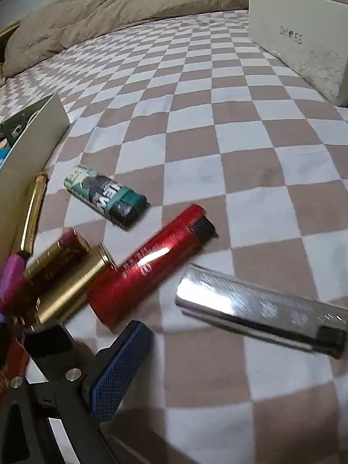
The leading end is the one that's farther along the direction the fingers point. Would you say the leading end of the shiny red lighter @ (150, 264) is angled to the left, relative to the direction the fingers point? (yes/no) No
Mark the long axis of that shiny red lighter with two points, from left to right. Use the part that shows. (95, 315) and (209, 217)
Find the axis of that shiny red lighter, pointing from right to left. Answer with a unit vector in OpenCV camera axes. (-0.78, 0.61, -0.14)
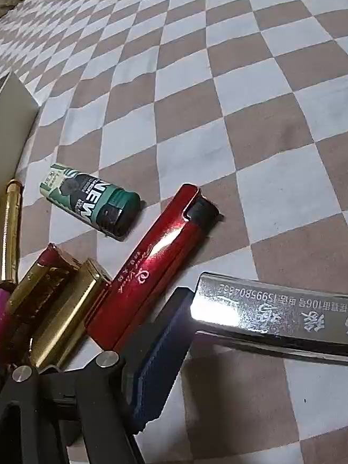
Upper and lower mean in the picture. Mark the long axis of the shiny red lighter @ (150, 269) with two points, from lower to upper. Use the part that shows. (98, 345) and (206, 195)
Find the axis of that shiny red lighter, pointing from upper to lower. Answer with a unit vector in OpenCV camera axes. (-0.62, 0.78, -0.05)
